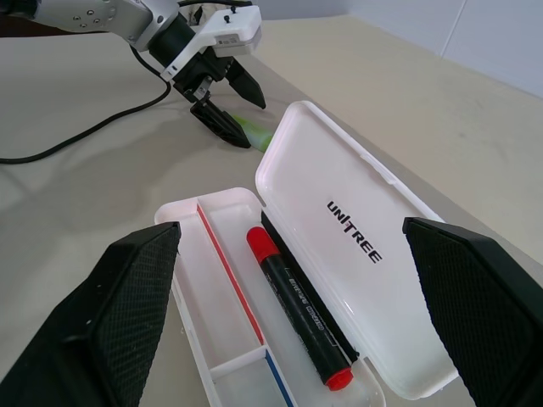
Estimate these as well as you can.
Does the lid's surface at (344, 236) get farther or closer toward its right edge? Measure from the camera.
closer
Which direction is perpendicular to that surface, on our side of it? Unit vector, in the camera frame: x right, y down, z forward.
x=-0.77, y=-0.01, z=-0.63
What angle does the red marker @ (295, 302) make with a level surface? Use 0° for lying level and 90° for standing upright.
1 degree
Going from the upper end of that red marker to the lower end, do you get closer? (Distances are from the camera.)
yes
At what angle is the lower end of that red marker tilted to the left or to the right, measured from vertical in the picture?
31 degrees right
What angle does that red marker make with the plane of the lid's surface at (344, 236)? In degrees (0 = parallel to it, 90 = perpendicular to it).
2 degrees
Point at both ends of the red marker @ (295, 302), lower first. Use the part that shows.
(345, 386) and (250, 229)
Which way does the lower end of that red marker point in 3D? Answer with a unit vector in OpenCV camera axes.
x=0.45, y=0.65, z=-0.61
